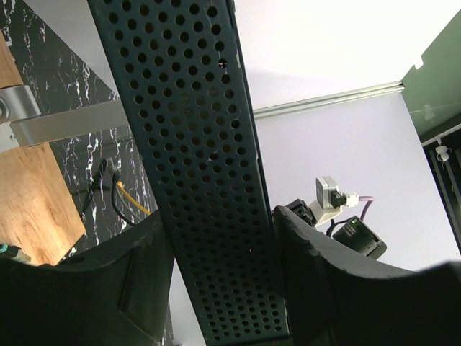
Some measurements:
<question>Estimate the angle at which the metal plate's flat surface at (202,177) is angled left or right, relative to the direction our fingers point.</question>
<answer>left by 1 degree</answer>
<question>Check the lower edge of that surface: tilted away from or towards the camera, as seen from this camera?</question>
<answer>away</answer>
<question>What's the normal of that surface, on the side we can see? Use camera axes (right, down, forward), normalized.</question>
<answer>(-0.02, 0.37, -0.93)</answer>
